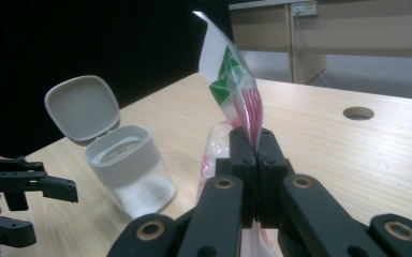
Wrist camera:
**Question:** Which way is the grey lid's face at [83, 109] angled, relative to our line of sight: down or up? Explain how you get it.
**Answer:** Normal (right, down, forward): (0.69, 0.21, -0.69)
Result: Down.

